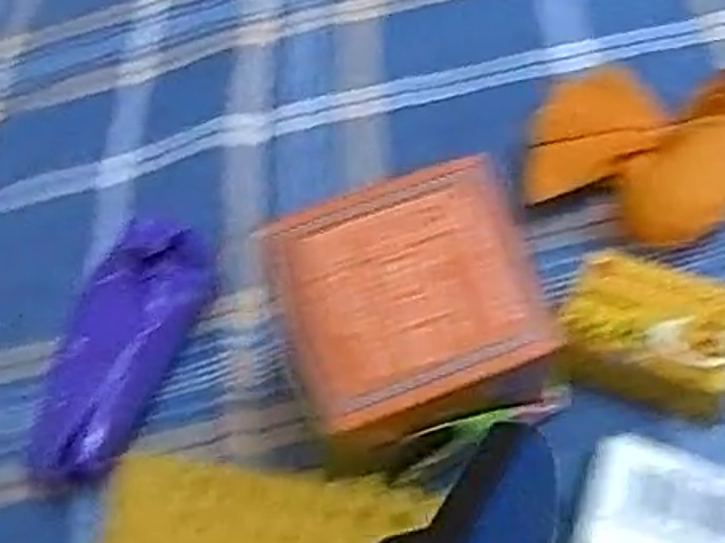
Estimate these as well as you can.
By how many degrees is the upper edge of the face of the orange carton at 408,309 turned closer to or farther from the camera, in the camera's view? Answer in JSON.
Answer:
{"direction": "farther", "degrees": 19}
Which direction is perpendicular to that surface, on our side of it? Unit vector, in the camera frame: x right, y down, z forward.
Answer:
x=-0.13, y=-0.36, z=-0.92
